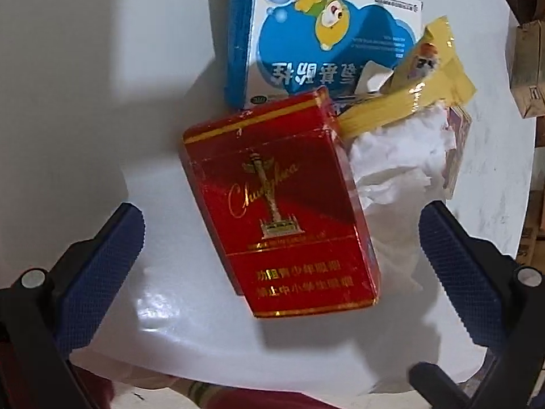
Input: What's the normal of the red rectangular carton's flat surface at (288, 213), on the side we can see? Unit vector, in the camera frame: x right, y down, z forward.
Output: (-0.29, 0.39, -0.87)
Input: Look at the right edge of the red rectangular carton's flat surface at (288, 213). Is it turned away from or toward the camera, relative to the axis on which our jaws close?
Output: Toward the camera.
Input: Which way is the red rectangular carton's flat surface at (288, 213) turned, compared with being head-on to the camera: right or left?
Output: Left.
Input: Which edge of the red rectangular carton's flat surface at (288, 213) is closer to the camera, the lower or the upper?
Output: The upper edge.
